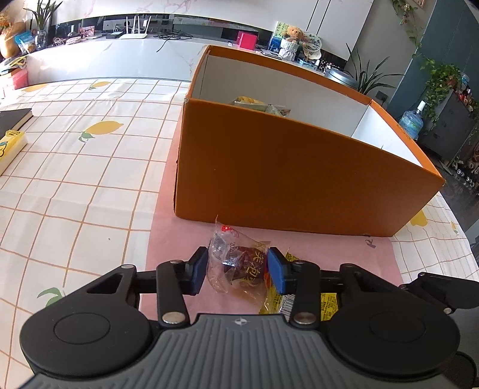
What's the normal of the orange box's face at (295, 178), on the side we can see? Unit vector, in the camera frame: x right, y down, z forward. (0.05, 0.73, -0.68)
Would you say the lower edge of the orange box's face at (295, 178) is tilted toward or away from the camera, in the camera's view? Away.
